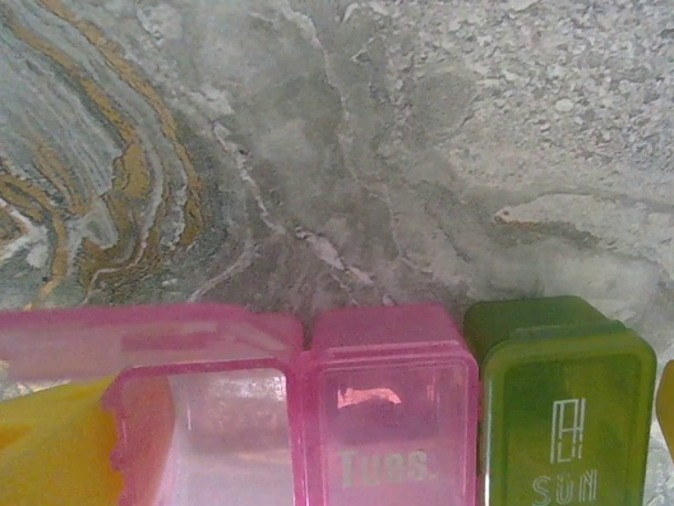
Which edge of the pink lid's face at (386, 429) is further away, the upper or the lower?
lower
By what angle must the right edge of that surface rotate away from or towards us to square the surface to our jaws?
turn it 5° towards us
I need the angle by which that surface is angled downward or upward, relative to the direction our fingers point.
15° up
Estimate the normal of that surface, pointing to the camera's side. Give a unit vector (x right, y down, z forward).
x=-0.04, y=0.28, z=-0.96
